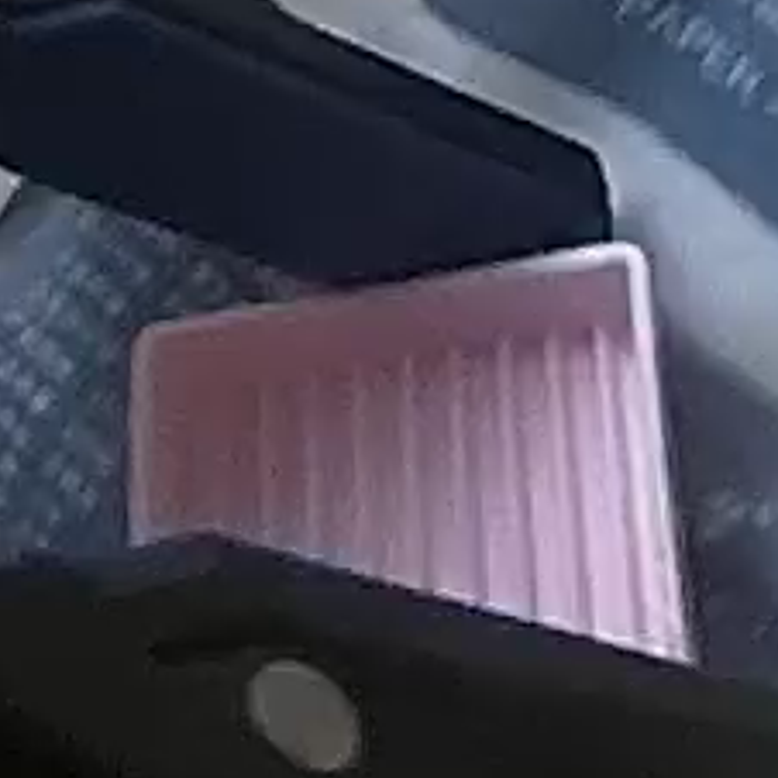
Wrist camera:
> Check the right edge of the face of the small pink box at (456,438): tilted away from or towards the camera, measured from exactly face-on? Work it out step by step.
Normal (right, down, forward): x=-0.31, y=-0.37, z=-0.88
Result: Towards.
